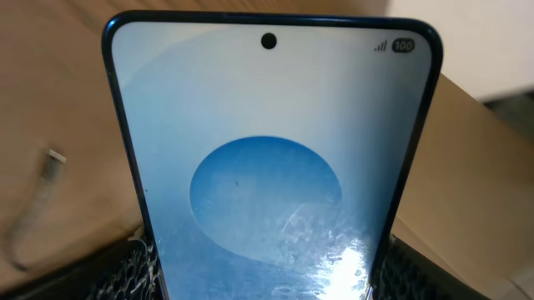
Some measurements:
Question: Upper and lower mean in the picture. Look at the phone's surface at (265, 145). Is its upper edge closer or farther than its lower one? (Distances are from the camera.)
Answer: closer

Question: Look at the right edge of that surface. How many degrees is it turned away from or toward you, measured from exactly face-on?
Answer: toward me by 3 degrees

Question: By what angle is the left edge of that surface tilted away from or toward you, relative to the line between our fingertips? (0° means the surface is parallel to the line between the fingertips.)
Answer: away from me by 1 degree

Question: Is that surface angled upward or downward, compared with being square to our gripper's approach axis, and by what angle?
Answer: upward by 1 degree

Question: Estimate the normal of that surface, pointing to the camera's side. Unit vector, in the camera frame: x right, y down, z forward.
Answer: [-0.04, 0.43, -0.90]

